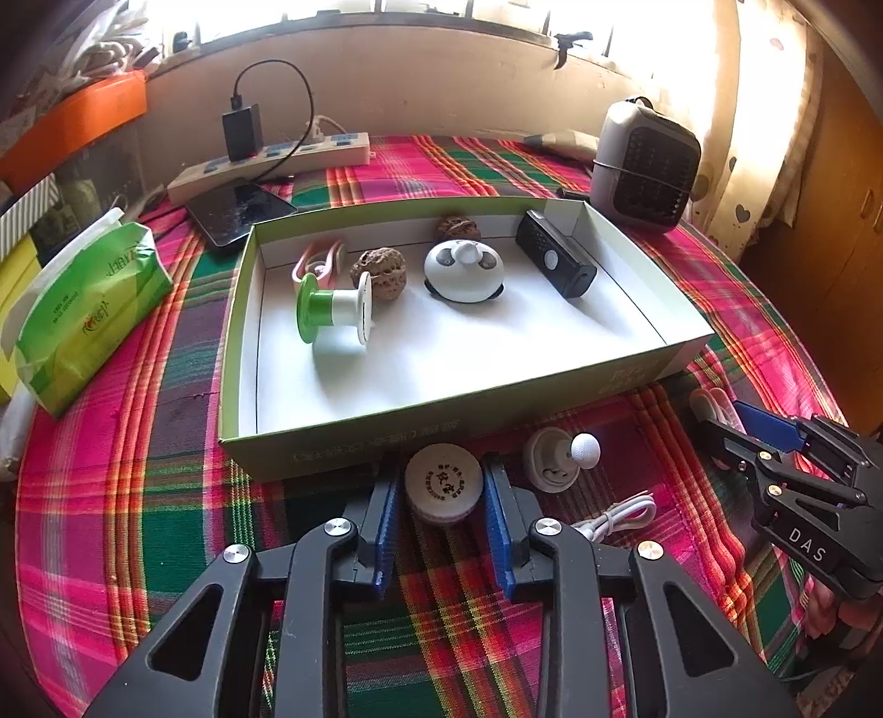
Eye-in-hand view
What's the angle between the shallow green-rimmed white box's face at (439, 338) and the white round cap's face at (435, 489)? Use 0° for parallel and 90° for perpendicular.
6 deg.
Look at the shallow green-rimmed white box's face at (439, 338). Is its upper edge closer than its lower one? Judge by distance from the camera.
No.
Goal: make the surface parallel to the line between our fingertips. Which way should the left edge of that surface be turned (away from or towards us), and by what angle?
Turn it 5 deg away from us.
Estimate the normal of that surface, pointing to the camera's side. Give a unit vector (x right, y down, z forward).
(0.10, -0.62, -0.78)
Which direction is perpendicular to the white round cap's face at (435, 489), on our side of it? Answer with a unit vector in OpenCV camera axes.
(0.05, -0.54, -0.84)
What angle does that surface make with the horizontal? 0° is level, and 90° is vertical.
7 deg.
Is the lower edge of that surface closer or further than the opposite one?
Closer.
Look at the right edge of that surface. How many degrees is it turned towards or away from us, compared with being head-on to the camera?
2 deg away from us.
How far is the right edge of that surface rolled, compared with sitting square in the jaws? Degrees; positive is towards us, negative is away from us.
-2
